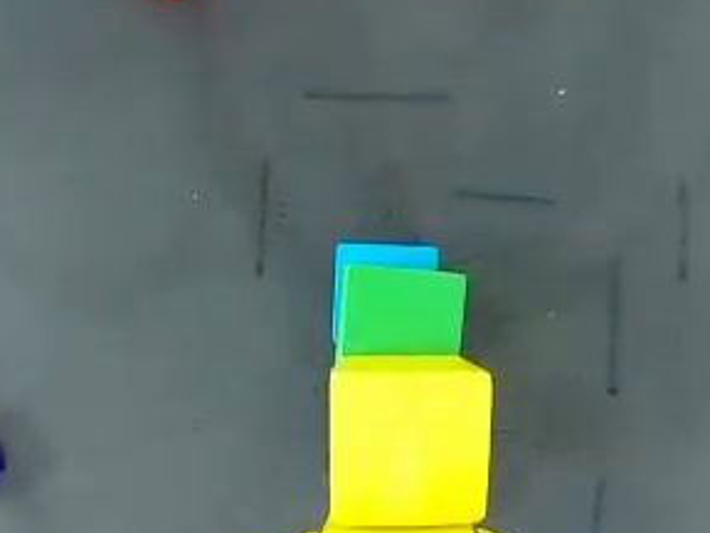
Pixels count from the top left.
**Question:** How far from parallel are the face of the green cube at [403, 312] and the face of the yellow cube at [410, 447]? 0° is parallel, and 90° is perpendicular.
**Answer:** 2 degrees.

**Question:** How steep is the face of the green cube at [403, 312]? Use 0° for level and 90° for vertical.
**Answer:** 4 degrees.

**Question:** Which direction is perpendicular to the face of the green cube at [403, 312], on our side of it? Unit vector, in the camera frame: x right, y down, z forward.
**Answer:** (0.01, -0.06, -1.00)

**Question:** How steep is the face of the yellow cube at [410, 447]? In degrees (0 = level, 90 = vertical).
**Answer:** 3 degrees.

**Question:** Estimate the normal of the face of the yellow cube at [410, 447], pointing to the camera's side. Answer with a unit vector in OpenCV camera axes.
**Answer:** (-0.03, -0.04, -1.00)

